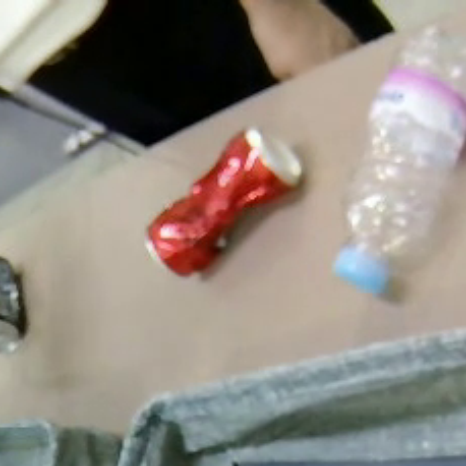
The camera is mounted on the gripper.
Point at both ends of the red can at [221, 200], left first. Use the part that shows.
[159, 261] and [282, 139]
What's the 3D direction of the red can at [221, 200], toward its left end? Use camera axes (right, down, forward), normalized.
[-0.66, 0.63, 0.41]
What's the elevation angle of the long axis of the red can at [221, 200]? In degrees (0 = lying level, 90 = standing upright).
2°.
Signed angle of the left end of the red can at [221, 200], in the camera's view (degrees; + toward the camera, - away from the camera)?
-23
